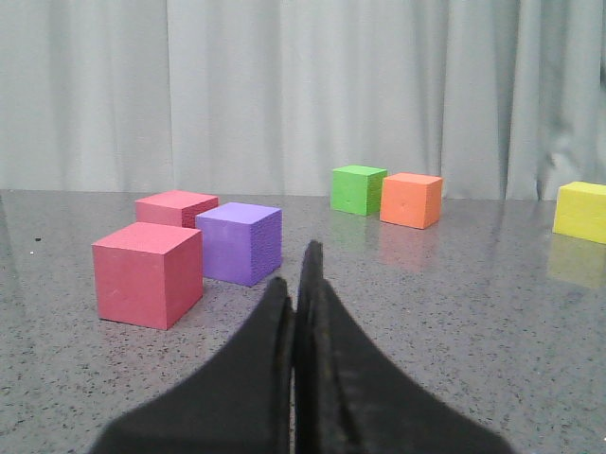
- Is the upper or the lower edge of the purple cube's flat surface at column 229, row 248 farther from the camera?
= Lower.
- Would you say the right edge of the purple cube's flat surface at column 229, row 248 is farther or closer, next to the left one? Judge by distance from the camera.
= Closer.
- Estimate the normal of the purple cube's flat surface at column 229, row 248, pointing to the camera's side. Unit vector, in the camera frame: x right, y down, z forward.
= (-0.40, 0.27, -0.88)
